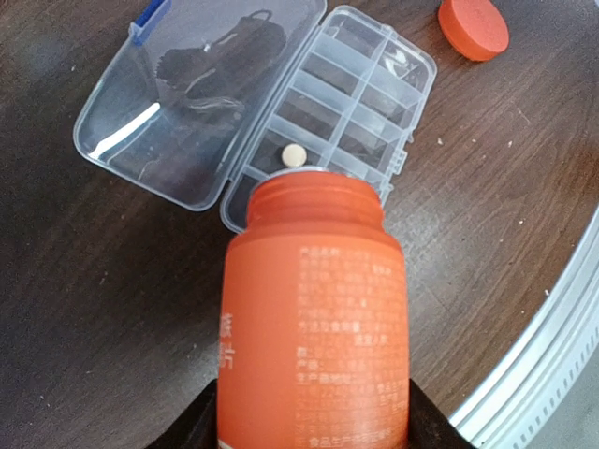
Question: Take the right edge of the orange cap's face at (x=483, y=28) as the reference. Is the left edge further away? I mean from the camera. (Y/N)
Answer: N

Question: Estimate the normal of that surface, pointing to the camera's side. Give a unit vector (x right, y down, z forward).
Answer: (0.19, 0.01, -0.98)

